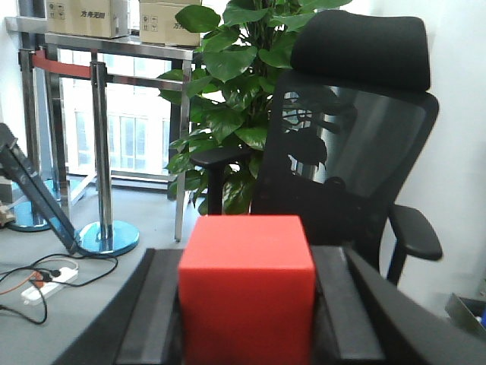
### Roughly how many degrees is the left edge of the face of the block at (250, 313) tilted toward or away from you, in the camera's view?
2 degrees toward me

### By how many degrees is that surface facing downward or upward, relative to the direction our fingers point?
2 degrees upward

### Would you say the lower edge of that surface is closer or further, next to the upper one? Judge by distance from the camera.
further

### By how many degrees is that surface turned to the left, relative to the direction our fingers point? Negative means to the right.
0

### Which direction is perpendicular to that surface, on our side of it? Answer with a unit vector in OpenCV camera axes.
[0.01, 0.36, -0.93]

